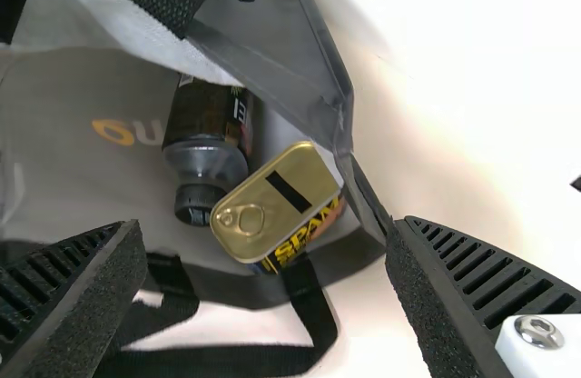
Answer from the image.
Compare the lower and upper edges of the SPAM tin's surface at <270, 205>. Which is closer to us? the lower edge
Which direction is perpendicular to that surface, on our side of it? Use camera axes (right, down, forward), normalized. x=-0.09, y=-0.49, z=-0.87
